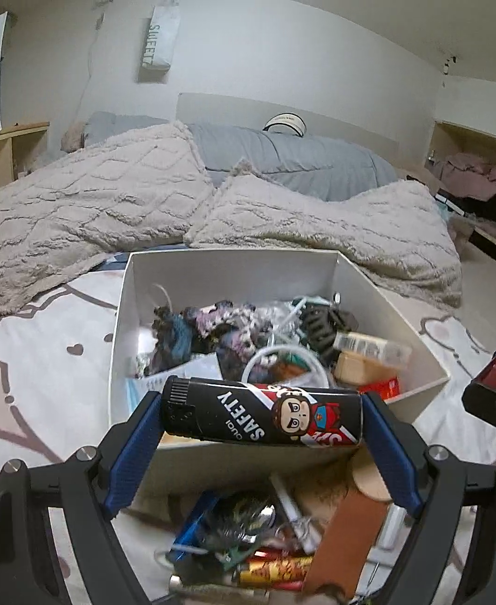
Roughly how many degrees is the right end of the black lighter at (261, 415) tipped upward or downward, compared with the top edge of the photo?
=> 6 degrees downward
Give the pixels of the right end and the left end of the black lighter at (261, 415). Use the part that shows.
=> (363, 422) and (159, 400)
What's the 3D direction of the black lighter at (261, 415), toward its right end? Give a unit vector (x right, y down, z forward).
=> x=0.99, y=0.10, z=-0.09
